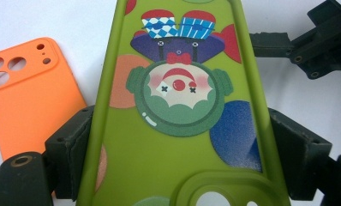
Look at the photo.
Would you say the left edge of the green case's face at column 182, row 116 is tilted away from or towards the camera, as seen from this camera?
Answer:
towards
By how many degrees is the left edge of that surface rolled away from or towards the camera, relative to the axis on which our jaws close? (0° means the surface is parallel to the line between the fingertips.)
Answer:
towards by 1 degree
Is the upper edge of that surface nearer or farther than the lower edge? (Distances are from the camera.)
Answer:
farther
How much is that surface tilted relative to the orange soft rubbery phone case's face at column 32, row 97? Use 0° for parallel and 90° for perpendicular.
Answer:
5 degrees
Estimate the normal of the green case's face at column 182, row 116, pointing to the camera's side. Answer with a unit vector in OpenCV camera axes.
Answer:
(0.08, -0.41, -0.91)
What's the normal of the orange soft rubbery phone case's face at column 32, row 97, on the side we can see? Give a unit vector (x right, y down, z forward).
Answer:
(0.15, -0.38, -0.91)
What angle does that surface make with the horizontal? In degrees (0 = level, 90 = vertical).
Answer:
2 degrees
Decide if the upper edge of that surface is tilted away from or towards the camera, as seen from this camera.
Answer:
away
